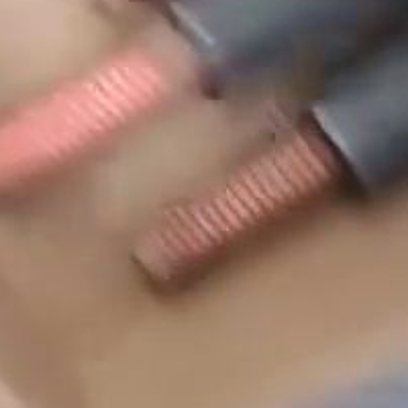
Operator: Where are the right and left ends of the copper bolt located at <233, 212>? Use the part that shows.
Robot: <331, 146> and <144, 273>
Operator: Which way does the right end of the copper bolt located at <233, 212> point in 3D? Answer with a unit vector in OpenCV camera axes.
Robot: [0.82, -0.57, -0.08]
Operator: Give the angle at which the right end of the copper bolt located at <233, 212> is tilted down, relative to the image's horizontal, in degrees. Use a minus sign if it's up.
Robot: -34
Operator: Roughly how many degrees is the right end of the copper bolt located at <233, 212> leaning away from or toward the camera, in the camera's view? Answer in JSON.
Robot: {"direction": "toward", "degrees": 4}
